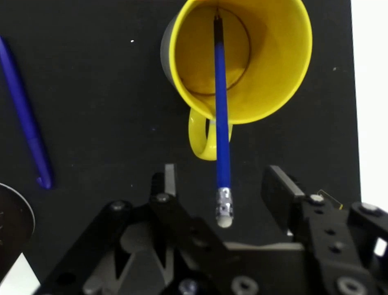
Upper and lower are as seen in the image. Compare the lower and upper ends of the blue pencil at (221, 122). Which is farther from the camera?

upper

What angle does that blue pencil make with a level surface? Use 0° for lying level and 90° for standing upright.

49°

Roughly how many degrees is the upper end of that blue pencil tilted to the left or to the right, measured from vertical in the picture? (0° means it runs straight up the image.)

left by 2°

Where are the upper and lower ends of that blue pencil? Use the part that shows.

(218, 11) and (225, 227)

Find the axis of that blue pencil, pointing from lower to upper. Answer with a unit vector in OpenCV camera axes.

(0.02, -0.86, 0.51)

